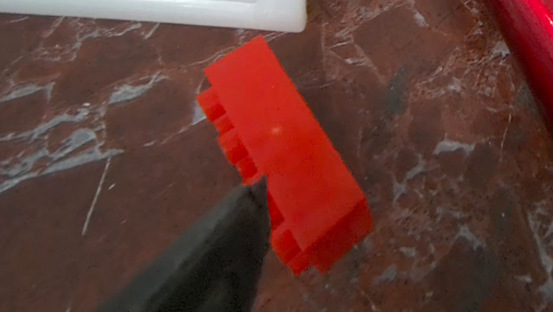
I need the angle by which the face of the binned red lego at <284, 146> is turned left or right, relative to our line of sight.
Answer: 13 degrees left
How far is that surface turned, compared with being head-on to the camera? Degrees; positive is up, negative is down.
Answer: 21
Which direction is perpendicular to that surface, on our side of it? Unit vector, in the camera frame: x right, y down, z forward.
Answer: x=-0.23, y=-0.34, z=-0.91
